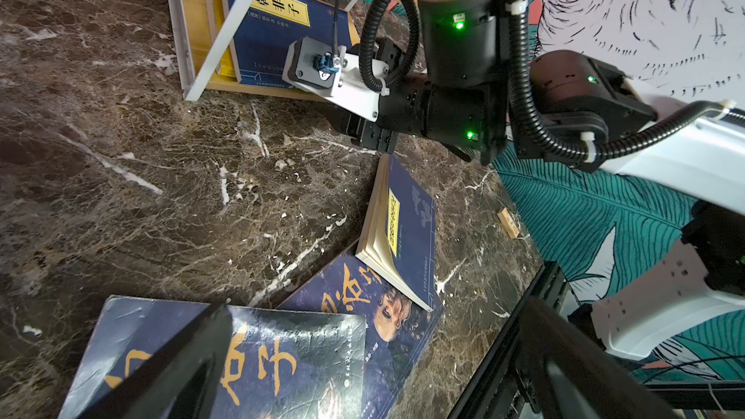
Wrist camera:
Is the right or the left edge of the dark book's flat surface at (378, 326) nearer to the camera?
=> The left edge
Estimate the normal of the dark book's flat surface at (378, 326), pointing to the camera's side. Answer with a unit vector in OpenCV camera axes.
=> x=0.65, y=-0.33, z=-0.68
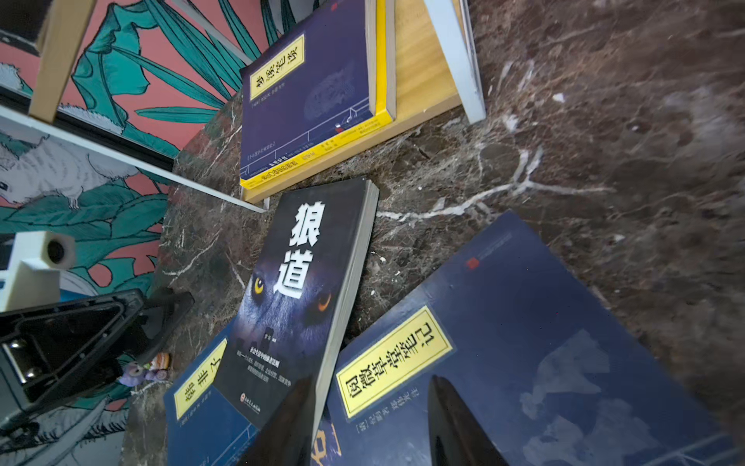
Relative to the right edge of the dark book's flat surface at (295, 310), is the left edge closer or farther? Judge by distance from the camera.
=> Farther
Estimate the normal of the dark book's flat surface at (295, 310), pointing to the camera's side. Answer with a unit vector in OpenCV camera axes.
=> x=-0.58, y=-0.39, z=-0.72
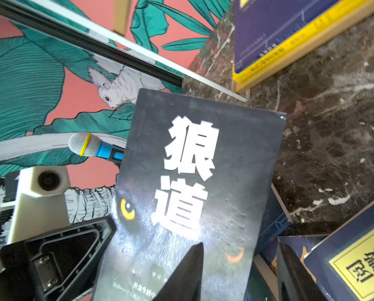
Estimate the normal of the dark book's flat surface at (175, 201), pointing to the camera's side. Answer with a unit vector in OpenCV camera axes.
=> x=-0.55, y=-0.07, z=-0.83
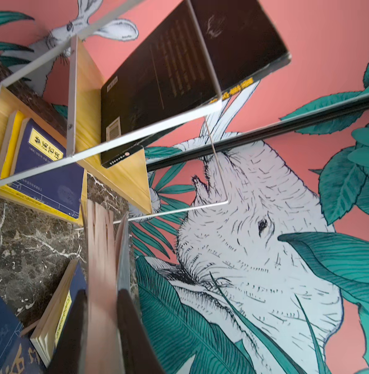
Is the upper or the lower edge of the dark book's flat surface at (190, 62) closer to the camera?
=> The lower edge
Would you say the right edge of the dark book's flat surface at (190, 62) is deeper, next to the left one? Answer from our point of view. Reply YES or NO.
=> NO
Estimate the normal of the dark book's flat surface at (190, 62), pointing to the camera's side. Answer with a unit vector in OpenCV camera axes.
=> x=-0.45, y=-0.24, z=-0.86
